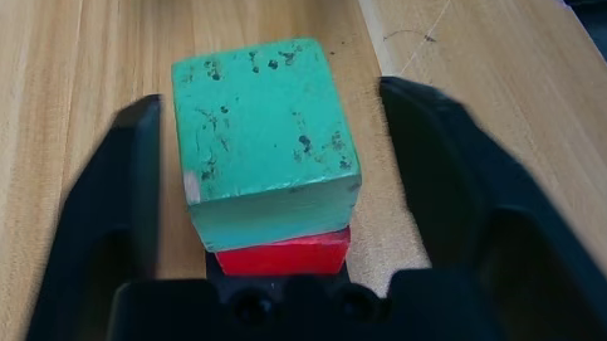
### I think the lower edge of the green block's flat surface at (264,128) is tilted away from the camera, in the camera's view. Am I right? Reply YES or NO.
NO

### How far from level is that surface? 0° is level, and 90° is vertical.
1°

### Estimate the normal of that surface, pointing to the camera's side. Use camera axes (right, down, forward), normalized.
(0.05, -0.42, -0.90)

